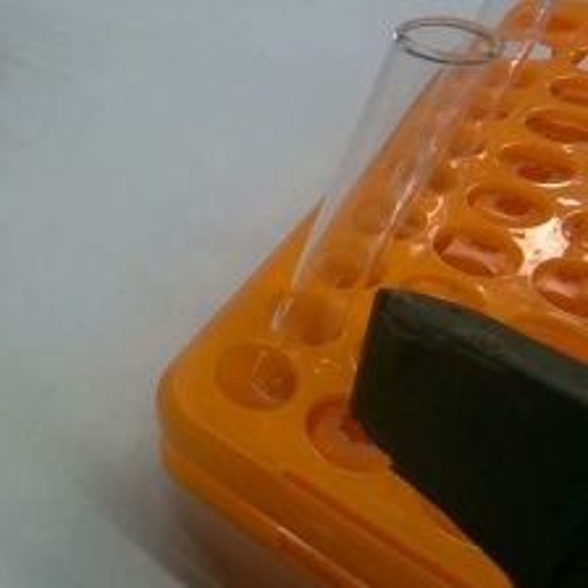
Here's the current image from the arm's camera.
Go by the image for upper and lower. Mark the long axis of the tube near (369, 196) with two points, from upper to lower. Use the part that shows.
(461, 19) and (295, 341)
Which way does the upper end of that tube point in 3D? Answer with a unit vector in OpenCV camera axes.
(0.27, -0.66, -0.70)
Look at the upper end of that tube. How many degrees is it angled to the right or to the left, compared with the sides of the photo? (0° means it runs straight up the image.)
27° to the right.
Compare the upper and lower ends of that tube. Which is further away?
The lower end.
